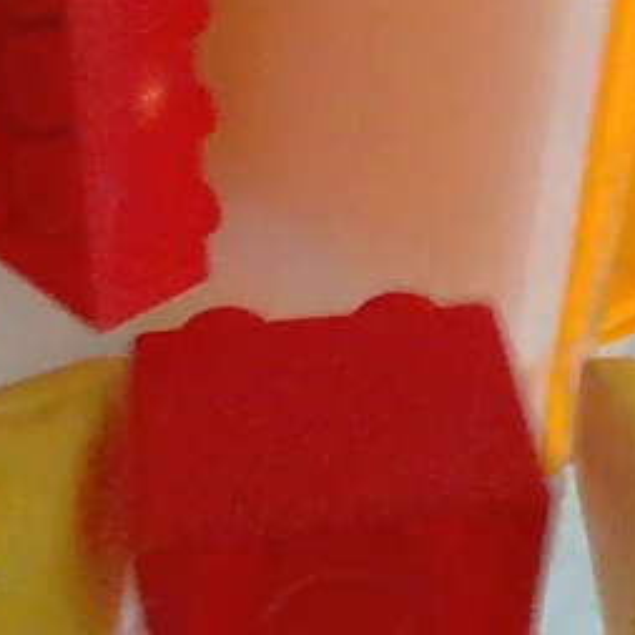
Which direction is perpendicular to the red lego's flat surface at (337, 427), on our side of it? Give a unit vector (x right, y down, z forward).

(0.00, -0.74, -0.67)

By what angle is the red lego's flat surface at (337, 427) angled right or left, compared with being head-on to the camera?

1° right

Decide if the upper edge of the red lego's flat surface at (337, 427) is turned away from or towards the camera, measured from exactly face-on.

Away

